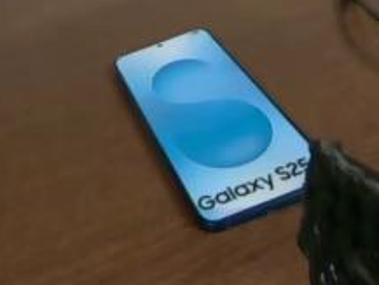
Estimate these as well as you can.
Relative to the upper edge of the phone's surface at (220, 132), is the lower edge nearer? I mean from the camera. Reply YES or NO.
YES

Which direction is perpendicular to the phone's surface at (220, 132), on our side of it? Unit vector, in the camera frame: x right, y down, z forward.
x=-0.13, y=-0.69, z=-0.71

